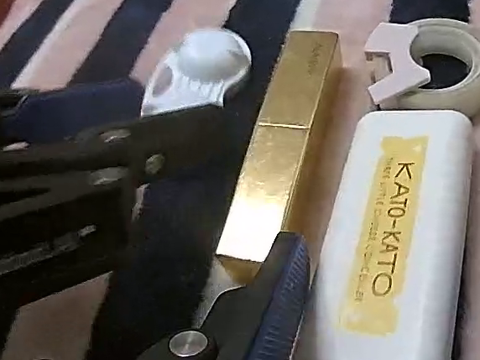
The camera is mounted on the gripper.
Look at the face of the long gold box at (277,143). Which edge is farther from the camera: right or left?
Left
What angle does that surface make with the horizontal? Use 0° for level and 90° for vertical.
2°
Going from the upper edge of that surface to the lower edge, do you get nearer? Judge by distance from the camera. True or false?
True
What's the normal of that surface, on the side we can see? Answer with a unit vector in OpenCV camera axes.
[-0.33, -0.54, -0.78]
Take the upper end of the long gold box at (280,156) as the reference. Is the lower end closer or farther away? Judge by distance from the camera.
Closer
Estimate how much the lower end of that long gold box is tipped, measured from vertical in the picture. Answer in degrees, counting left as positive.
20
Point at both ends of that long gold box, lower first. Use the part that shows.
(235,282) and (329,30)
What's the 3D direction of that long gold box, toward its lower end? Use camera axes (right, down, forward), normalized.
[-0.34, 0.83, -0.44]
